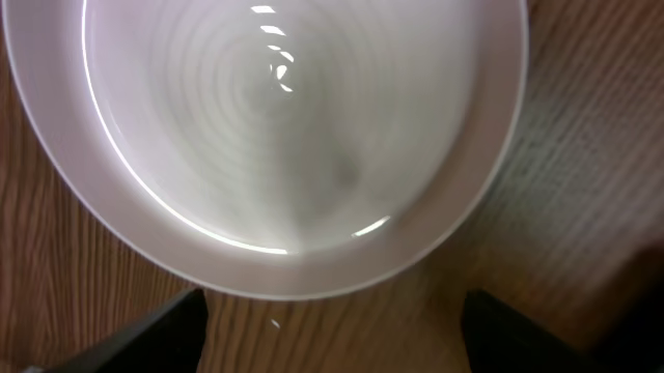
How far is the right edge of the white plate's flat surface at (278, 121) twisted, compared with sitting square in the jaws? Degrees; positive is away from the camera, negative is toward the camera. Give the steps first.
Normal (right, down, forward): x=-0.04, y=0.37, z=-0.93
Line between the fingertips: x=1.00, y=0.01, z=0.00
Result: -2
